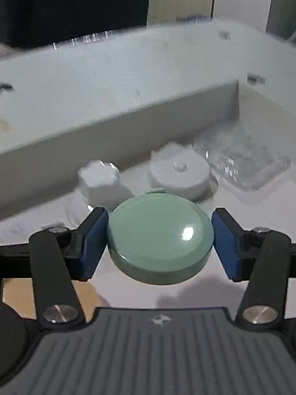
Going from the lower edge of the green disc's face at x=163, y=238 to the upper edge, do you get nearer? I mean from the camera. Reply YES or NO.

NO

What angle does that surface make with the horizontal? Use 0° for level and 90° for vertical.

8°.

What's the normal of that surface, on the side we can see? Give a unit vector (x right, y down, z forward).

(-0.02, -0.60, -0.80)

